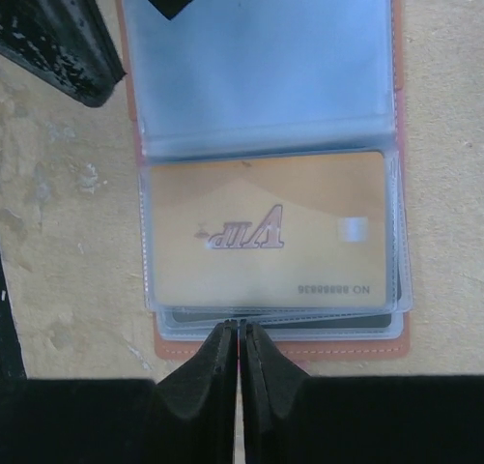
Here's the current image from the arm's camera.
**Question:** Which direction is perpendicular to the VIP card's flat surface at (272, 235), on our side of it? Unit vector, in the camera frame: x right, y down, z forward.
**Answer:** x=-0.20, y=0.08, z=-0.98

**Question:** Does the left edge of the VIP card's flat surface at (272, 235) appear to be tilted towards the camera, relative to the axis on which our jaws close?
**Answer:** No.

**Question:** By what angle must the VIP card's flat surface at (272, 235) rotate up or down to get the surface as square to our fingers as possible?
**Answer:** Turn it 41° down.

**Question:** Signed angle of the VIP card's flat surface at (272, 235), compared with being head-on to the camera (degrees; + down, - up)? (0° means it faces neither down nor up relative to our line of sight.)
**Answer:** 5

